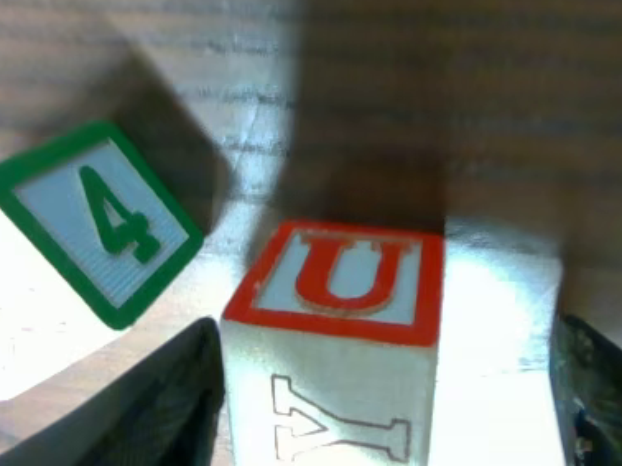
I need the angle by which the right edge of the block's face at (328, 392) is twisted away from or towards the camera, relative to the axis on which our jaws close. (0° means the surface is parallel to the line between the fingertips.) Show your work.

Normal (right, down, forward): [-0.26, 0.42, -0.87]
Line between the fingertips: [0.99, 0.01, -0.13]
Result: 8 degrees towards the camera

